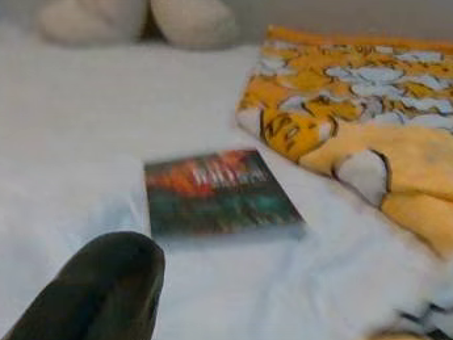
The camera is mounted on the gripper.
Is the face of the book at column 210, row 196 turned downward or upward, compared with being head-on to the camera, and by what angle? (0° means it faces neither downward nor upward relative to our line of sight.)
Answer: Up by 65 deg
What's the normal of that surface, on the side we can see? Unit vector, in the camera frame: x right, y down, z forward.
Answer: x=-0.04, y=-0.92, z=-0.38
